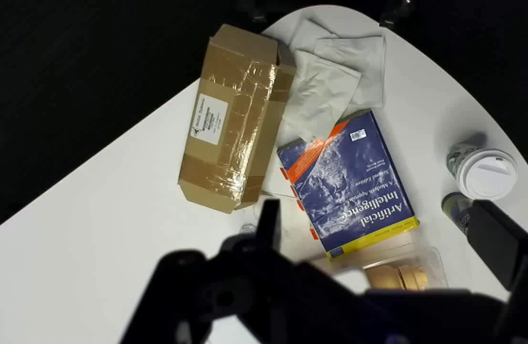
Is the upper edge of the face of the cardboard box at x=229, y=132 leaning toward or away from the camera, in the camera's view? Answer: Toward
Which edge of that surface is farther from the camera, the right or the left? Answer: Left
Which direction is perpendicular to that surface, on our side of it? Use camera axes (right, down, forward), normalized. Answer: x=-0.20, y=0.26, z=-0.94
